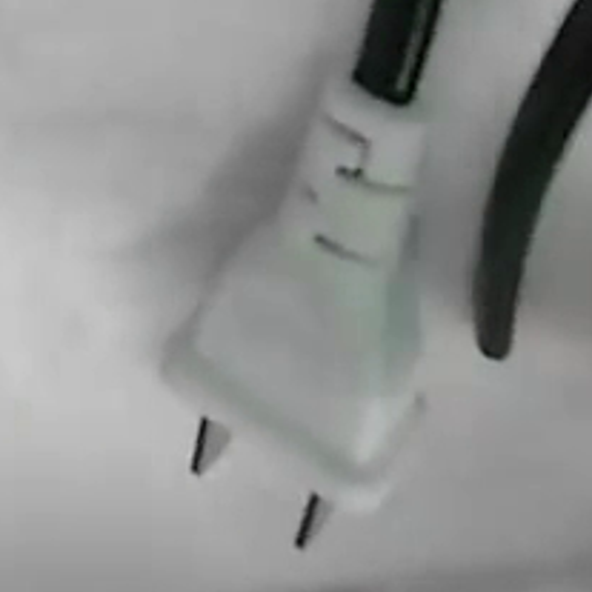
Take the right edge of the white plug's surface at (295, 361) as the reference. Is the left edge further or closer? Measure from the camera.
Further.
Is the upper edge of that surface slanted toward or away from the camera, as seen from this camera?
Toward.
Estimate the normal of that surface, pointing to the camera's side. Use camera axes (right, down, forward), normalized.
(-0.31, 0.69, -0.65)
